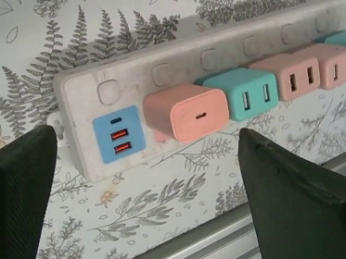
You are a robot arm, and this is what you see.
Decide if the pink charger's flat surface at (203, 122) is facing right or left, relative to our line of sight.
Right.
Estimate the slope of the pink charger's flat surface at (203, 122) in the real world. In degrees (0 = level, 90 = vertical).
2 deg.
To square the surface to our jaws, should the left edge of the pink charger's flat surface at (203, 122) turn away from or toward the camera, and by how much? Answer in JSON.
{"turn": "away", "degrees": 25}
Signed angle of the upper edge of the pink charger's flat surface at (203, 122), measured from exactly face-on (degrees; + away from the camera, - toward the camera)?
-13
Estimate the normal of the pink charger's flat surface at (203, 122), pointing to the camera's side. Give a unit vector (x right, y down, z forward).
(0.47, 0.21, -0.86)
